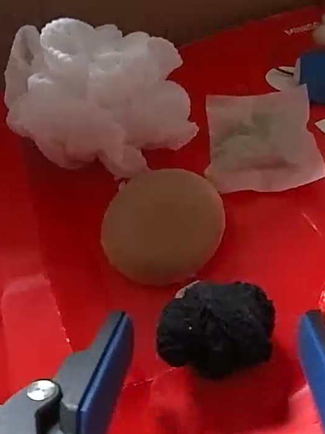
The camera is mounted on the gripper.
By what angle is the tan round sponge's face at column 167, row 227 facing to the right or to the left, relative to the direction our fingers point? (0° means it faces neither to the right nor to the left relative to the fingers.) 4° to the left.
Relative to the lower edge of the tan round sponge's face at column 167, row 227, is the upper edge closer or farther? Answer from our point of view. Farther.
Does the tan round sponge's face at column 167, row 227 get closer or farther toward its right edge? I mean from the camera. Closer.
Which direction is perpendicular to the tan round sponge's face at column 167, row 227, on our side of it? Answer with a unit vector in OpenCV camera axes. x=-0.16, y=-0.44, z=-0.88
